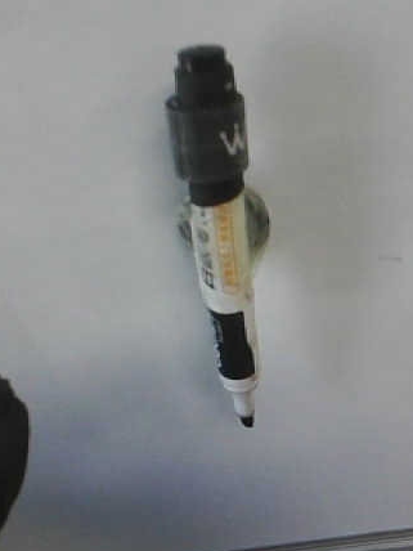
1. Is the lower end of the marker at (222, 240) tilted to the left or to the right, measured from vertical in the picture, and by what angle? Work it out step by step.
Ends: lower (244, 427); upper (198, 45)
Result: To the right by 7 deg
